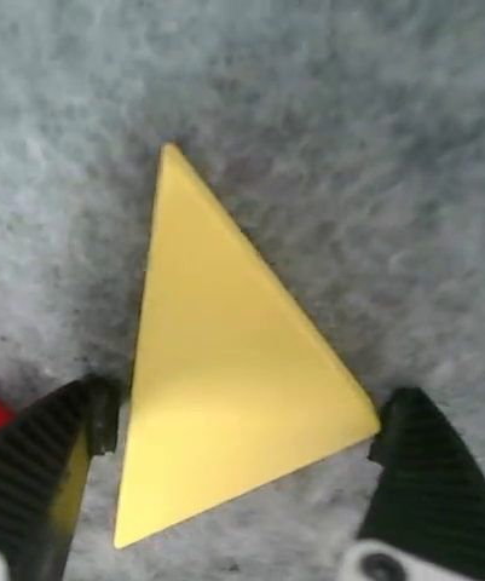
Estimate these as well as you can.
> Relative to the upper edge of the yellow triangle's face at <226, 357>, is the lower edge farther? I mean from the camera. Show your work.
Normal (right, down, forward): x=0.06, y=0.48, z=-0.87
Result: yep
